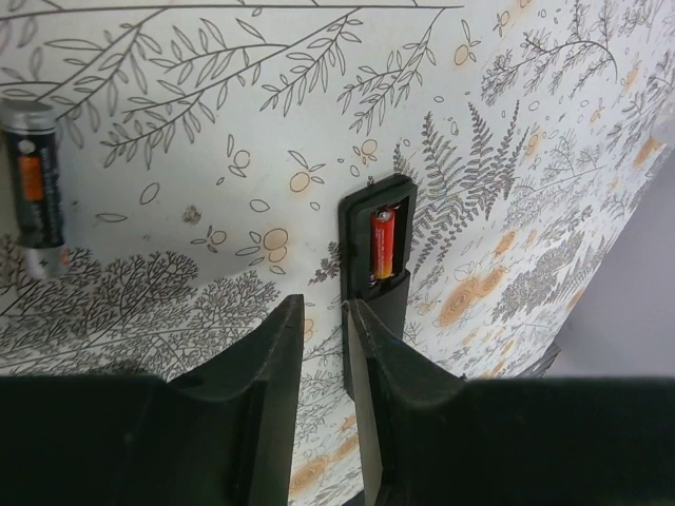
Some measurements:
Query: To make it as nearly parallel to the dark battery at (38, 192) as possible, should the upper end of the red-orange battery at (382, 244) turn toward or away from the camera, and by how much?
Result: turn it 14° away from the camera
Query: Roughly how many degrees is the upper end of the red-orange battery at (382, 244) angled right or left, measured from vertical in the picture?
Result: 1° right
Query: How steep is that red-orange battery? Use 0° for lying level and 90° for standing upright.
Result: 3°
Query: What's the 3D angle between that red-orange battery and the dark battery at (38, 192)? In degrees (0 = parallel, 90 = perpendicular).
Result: 22°
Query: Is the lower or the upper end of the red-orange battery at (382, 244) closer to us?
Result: the upper end
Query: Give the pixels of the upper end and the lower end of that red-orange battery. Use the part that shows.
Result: (383, 208) and (382, 280)
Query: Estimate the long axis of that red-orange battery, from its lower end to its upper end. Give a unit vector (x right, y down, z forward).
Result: [-0.06, -0.78, -0.63]
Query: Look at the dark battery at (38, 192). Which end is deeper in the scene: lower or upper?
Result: the lower end
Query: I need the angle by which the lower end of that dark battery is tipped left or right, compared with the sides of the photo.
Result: 4° right
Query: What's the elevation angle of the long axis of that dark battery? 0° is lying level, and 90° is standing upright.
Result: 0°
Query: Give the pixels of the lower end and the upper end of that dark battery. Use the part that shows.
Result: (44, 278) and (31, 102)
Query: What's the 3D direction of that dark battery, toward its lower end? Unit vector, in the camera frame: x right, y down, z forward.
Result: [-0.27, 0.85, 0.45]
